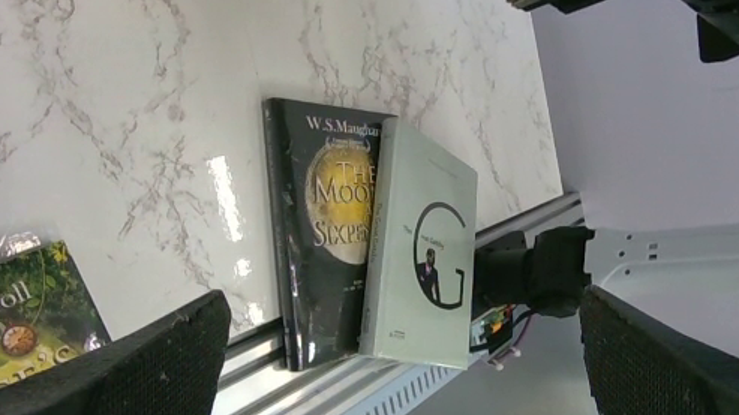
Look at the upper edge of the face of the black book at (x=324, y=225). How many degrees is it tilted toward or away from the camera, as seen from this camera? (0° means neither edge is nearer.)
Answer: 6 degrees away
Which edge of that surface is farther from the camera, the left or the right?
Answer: Right
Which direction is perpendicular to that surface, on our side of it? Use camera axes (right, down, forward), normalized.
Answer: [0.69, -0.11, -0.71]
